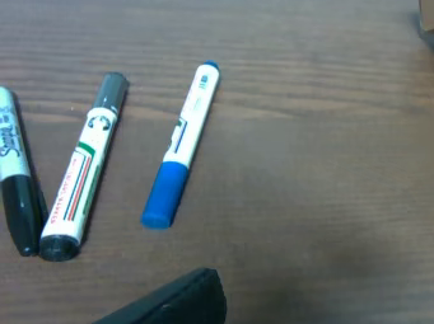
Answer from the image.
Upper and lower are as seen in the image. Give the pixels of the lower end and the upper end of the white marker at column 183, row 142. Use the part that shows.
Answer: column 153, row 228 and column 211, row 61
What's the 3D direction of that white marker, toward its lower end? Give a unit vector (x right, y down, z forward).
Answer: x=-0.19, y=0.78, z=-0.60
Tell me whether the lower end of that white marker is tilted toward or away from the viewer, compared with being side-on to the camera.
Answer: toward
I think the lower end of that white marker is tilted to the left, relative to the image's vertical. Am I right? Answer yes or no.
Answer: yes
